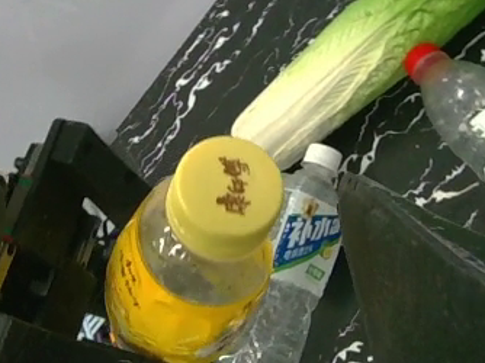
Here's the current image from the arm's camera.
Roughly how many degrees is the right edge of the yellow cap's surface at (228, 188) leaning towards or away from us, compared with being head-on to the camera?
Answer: Away from us by 7°
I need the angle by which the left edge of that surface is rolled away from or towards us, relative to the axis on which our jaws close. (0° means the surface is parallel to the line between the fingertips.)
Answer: Towards us by 3°
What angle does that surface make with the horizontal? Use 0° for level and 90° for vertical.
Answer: 47°
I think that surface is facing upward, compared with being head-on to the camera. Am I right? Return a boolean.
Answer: True
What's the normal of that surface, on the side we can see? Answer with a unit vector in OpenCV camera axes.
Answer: (0.14, -0.34, -0.93)
